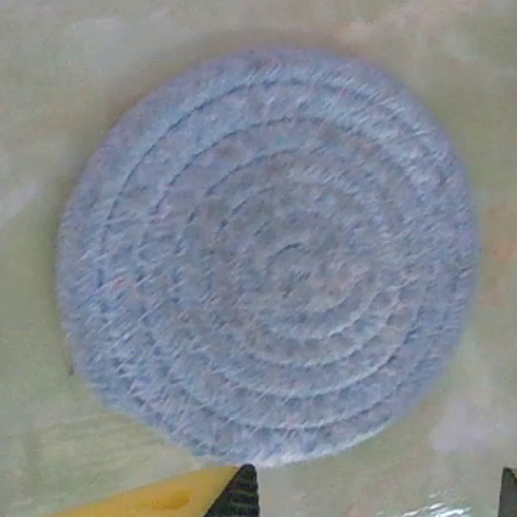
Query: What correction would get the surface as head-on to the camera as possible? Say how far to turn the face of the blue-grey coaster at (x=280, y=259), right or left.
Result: turn it left by 19 degrees
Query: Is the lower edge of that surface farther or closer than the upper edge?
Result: farther
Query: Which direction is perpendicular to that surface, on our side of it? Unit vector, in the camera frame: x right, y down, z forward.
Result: [0.30, 0.14, -0.94]
